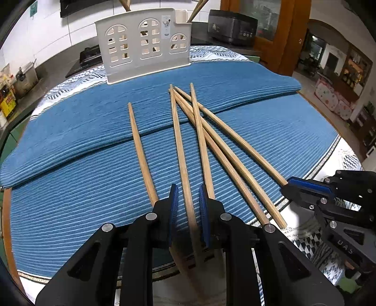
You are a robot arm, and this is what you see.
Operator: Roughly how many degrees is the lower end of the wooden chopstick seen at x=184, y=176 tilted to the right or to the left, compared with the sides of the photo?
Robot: 9 degrees to the right
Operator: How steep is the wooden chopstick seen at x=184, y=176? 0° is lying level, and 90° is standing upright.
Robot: 1 degree
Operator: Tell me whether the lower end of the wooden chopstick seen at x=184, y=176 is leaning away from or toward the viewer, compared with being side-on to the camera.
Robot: toward the viewer
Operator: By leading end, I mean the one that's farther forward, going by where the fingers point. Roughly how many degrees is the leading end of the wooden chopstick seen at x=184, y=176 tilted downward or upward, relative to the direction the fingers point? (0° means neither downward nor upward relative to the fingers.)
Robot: 41 degrees upward
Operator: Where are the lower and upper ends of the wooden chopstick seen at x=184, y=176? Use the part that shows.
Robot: x=201, y=267 and x=170, y=84
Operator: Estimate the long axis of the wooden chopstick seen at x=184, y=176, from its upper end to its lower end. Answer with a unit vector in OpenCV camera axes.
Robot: x=0.16, y=0.82, z=-0.54
